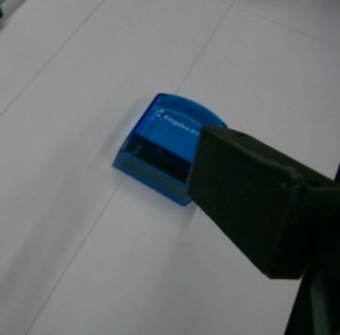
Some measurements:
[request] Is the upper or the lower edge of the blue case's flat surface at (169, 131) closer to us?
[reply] Lower
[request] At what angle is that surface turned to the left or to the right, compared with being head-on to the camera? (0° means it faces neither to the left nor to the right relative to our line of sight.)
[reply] 23° right
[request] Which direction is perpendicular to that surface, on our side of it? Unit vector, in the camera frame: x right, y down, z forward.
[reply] [0.34, -0.45, -0.82]
